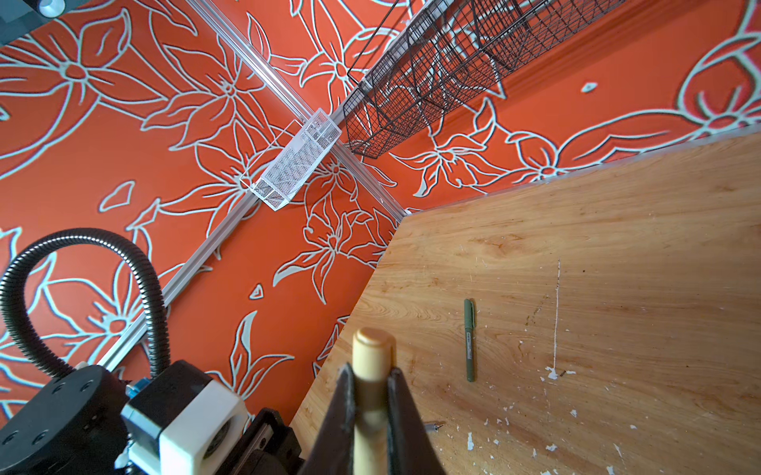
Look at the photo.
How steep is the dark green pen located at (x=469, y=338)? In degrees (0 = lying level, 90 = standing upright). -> 2 deg
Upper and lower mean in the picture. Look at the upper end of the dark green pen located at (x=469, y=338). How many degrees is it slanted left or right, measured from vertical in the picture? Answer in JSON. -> {"direction": "left", "degrees": 1}
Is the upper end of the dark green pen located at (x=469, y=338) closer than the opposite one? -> no
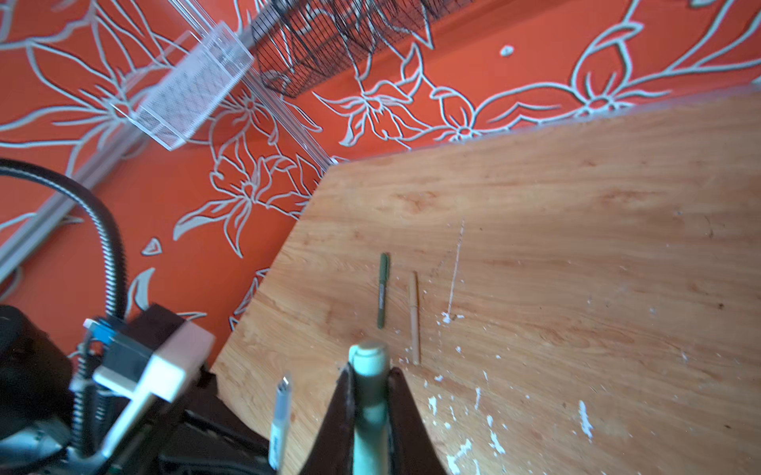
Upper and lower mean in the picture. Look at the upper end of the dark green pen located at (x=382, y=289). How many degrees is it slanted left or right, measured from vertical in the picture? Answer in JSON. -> {"direction": "right", "degrees": 4}
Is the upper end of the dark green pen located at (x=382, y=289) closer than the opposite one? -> no
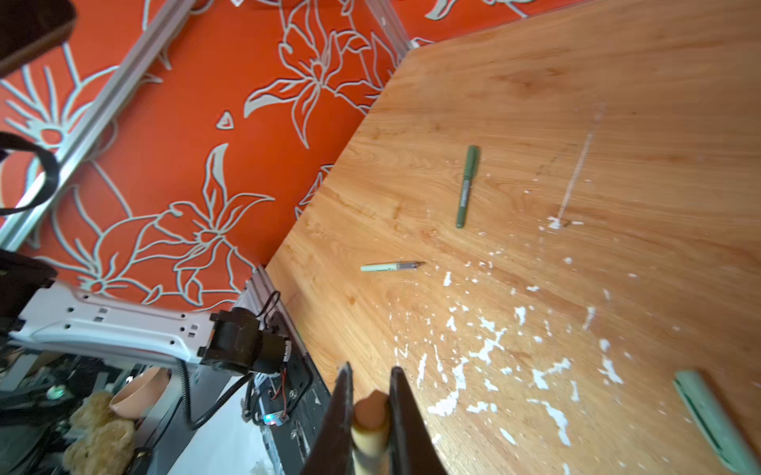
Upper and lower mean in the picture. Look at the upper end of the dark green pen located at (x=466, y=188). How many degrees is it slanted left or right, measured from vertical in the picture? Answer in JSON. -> {"direction": "right", "degrees": 11}
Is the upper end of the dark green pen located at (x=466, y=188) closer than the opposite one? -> no
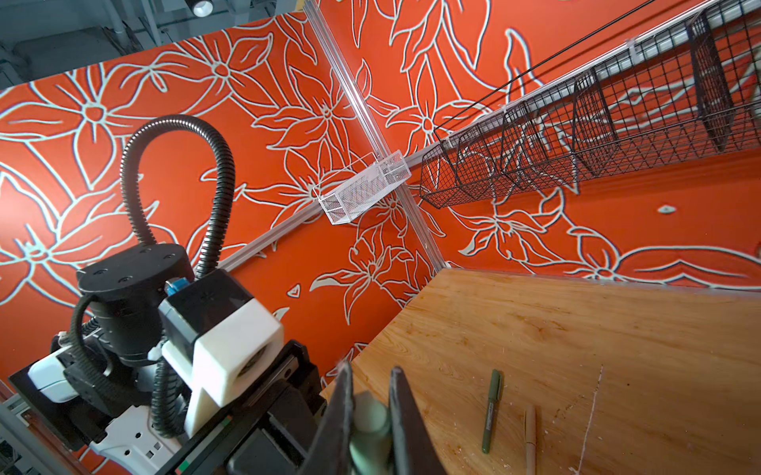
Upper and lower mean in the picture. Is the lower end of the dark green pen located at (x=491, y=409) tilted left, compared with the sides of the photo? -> yes
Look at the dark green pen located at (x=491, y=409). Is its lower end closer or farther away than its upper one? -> closer
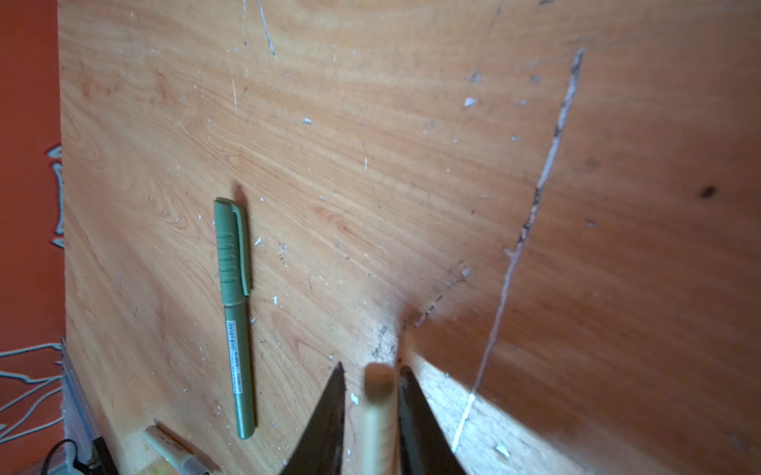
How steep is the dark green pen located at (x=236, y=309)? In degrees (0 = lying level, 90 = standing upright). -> 0 deg
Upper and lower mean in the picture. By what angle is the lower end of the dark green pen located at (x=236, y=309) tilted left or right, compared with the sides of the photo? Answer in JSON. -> {"direction": "right", "degrees": 3}
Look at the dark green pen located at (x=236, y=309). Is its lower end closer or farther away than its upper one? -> farther away
